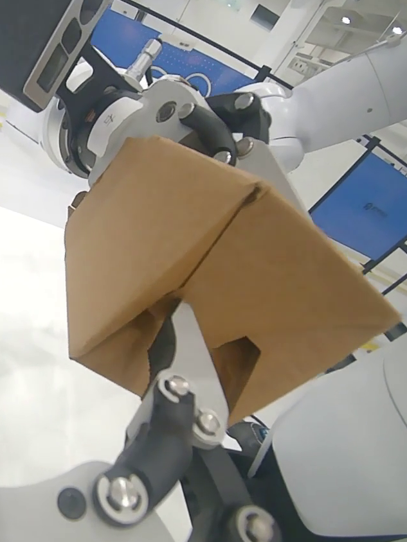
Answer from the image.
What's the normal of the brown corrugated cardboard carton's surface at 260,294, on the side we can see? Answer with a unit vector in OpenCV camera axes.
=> x=0.23, y=0.57, z=-0.79
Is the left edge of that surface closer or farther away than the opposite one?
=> closer
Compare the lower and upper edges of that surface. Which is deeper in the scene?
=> lower
